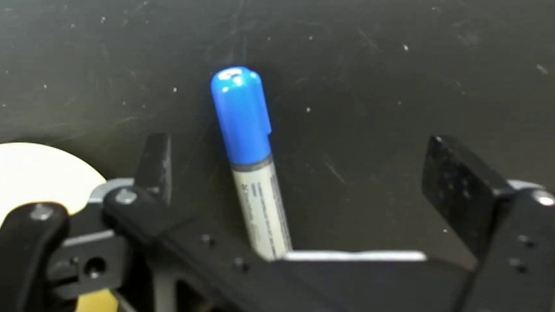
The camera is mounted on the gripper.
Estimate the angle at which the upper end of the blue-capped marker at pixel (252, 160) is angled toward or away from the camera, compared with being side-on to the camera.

30 deg toward.

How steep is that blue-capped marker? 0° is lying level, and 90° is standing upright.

1 deg.

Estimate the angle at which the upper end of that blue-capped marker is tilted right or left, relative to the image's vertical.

13 deg left.

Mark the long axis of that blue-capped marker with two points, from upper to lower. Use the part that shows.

(231, 67) and (274, 259)

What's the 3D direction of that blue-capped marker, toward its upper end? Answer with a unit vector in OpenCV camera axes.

[-0.17, -0.86, -0.48]

